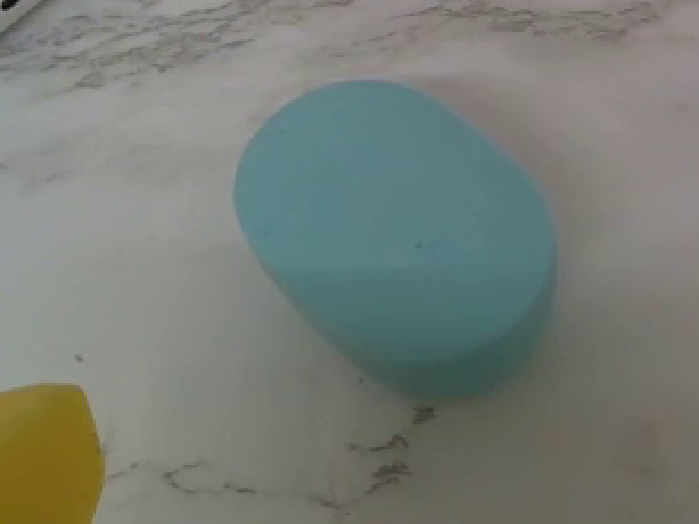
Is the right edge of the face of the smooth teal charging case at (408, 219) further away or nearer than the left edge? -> nearer
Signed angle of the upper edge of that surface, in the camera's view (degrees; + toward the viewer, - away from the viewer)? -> -26
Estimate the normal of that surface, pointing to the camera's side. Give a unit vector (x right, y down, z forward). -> (-0.24, -0.39, -0.89)
